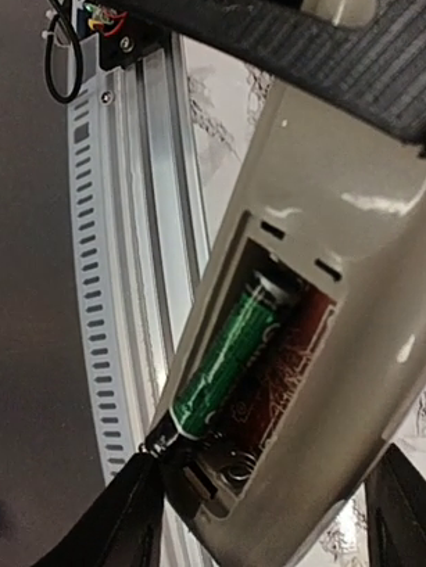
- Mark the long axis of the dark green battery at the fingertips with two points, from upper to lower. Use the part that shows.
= (281,276) and (179,432)
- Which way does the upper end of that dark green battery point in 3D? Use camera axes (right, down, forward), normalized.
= x=0.50, y=-0.82, z=-0.27
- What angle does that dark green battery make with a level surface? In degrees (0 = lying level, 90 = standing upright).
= 1 degree
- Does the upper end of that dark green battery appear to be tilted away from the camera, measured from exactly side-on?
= No
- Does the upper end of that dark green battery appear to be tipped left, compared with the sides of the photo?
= No
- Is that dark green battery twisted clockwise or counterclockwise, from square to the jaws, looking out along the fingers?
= Clockwise
